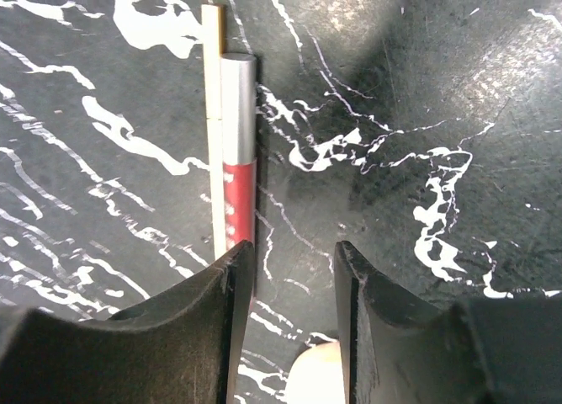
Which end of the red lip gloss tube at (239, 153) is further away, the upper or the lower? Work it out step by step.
Ends: upper (236, 53); lower (242, 247)
Axis, lower to upper (right, down, forward): (0.03, -0.85, -0.53)
Result: the lower end
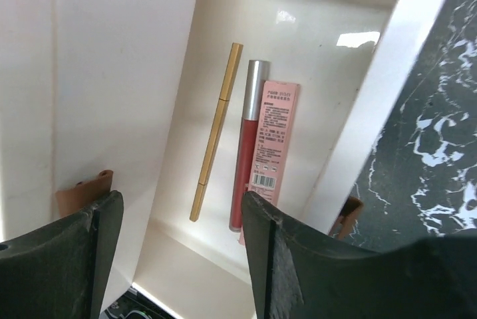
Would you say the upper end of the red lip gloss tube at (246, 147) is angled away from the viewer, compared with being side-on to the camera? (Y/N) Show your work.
Ends: upper (259, 60); lower (232, 231)
Axis, lower to upper (right, down, forward): (0.14, -0.92, -0.37)
Result: N
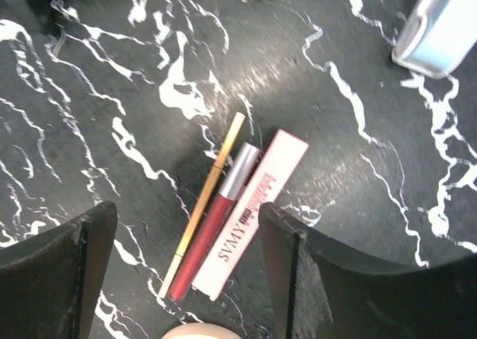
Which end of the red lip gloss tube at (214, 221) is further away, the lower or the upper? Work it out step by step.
Ends: upper (254, 146); lower (171, 300)
Axis, lower to upper (right, down, forward): (0.46, -0.87, -0.16)
Result: the lower end
